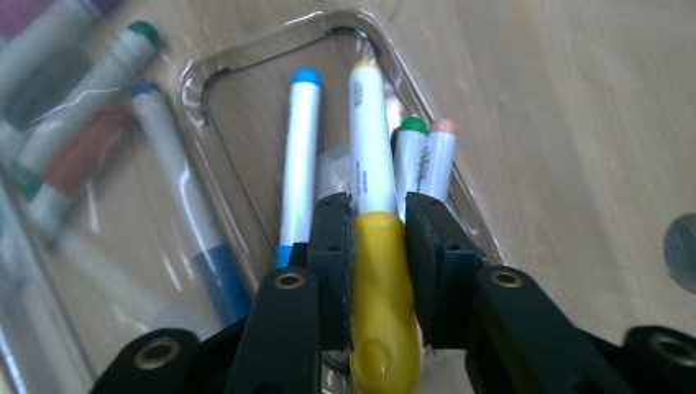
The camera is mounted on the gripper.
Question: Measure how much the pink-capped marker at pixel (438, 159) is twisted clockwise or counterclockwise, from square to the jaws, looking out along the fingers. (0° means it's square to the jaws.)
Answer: Clockwise by 11°.

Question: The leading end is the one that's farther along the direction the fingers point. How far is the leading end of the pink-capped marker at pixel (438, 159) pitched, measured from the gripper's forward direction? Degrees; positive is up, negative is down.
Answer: 65

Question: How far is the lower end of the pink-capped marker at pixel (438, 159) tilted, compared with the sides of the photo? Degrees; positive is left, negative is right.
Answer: 9

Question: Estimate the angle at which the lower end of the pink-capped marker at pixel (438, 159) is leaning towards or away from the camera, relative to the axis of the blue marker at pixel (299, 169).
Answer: Away by 2°.

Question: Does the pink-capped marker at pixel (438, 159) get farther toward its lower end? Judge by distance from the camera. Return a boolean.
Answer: False

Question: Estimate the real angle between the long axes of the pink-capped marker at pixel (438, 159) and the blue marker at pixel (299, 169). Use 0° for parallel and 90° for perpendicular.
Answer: 10°.

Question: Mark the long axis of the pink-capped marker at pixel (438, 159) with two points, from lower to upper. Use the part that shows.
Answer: (432, 199) and (445, 118)

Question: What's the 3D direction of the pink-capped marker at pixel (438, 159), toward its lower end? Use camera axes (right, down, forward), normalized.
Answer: [-0.18, 0.98, -0.13]

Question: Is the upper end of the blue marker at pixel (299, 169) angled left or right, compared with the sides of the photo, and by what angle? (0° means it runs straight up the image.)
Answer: Right by 4°.

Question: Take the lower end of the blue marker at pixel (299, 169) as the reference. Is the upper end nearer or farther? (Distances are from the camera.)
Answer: Farther.

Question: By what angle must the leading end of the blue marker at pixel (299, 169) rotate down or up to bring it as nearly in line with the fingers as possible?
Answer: Turn it down by 60°.

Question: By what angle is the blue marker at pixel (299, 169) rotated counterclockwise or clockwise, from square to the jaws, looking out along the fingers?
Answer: Clockwise by 2°.

